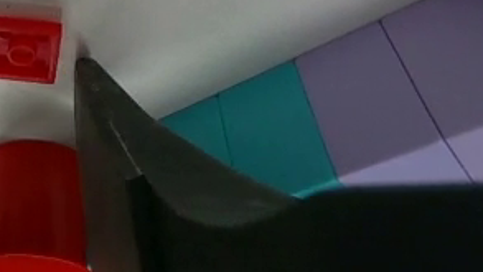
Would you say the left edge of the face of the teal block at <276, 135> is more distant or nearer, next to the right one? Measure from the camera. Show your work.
Normal (right, down, forward): x=-0.43, y=-0.53, z=-0.73
Result: more distant

